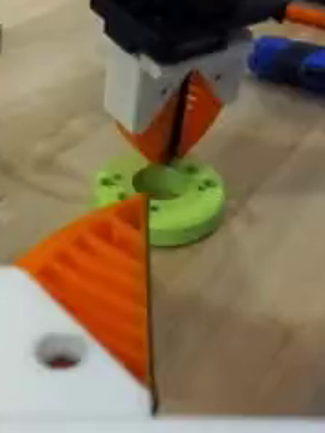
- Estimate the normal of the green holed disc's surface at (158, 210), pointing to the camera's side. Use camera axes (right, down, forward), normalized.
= x=0.08, y=-0.76, z=-0.65
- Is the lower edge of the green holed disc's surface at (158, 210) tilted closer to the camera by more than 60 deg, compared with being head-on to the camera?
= No.
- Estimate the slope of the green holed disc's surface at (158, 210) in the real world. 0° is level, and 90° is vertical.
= 1 deg.
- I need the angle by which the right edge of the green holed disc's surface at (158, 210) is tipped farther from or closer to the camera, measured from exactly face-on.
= 7 deg farther.
